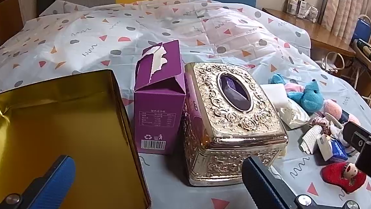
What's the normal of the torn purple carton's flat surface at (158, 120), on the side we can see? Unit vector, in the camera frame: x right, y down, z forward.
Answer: [0.12, 0.65, -0.75]
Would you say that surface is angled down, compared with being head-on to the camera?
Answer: yep
